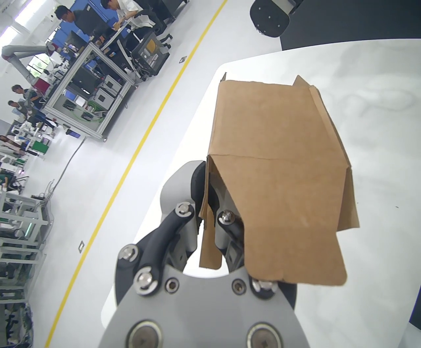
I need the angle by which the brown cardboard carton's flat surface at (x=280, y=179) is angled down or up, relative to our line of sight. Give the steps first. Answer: Normal (right, down, forward): [-0.01, -0.51, -0.86]
Result: up by 31 degrees
